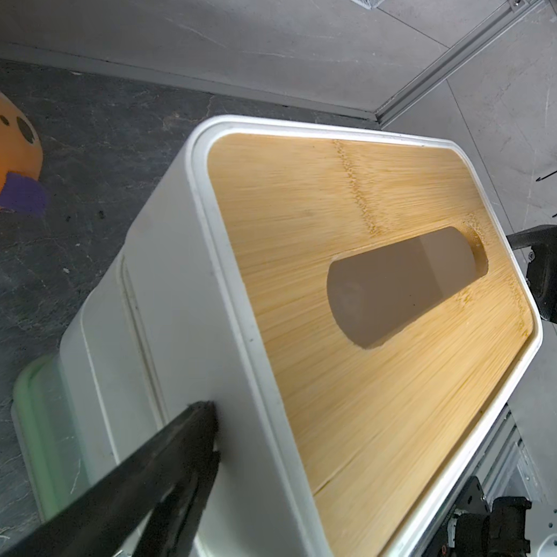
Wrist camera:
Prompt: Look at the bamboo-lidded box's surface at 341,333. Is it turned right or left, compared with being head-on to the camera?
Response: Right.

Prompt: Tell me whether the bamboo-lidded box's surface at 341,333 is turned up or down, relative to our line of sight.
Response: Up.

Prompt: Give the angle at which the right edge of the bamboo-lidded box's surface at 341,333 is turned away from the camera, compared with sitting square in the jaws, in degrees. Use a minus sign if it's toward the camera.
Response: 44

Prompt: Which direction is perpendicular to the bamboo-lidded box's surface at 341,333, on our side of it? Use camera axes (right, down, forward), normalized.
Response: [0.48, -0.29, -0.83]

